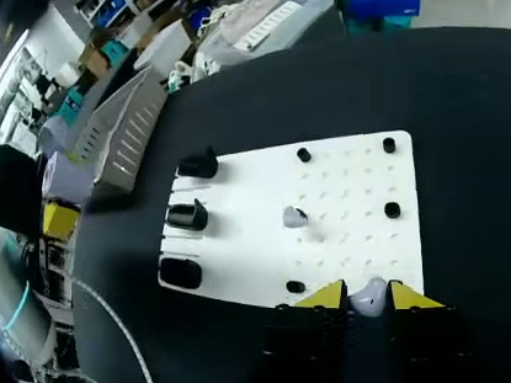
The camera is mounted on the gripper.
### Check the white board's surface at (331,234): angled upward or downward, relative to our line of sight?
Up.

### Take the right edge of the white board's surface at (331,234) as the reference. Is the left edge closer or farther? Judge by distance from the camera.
Farther.

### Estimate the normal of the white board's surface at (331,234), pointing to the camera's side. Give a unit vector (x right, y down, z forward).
x=-0.54, y=-0.36, z=-0.76

